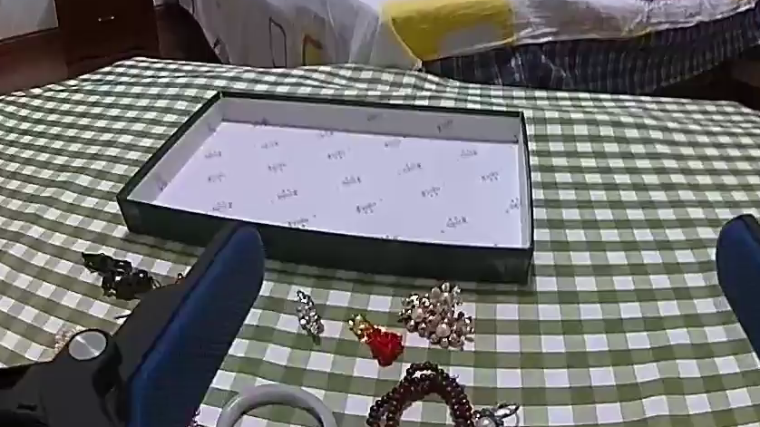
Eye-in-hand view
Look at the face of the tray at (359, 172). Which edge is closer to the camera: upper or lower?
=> Lower.
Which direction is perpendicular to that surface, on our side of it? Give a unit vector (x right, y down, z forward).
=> (-0.04, -0.79, -0.61)
